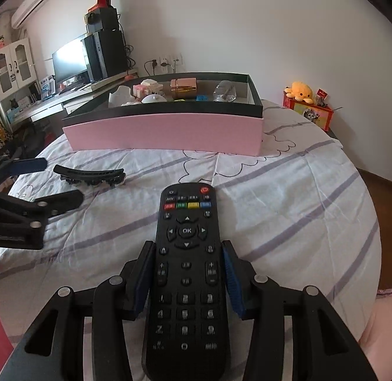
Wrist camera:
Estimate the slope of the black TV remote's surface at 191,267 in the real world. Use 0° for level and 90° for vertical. 2°
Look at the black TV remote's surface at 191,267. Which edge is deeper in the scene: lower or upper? upper
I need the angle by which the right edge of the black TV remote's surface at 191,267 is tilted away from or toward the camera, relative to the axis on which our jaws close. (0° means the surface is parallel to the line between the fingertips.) toward by 5°
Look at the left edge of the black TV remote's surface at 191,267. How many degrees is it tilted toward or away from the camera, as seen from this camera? away by 3°
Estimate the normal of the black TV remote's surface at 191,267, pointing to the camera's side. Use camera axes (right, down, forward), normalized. [-0.04, -0.73, -0.69]
